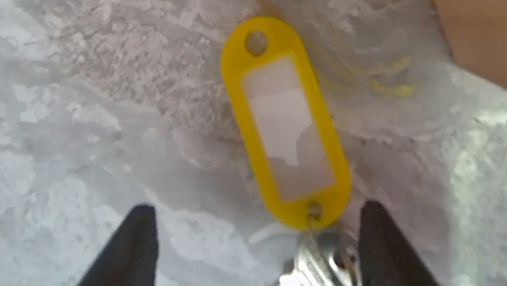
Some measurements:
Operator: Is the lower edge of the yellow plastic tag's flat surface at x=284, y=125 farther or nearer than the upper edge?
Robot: farther
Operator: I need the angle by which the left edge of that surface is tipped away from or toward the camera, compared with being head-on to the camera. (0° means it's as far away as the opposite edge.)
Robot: away by 6°
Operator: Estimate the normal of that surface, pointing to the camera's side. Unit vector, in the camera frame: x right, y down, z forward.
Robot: x=-0.17, y=0.24, z=-0.96
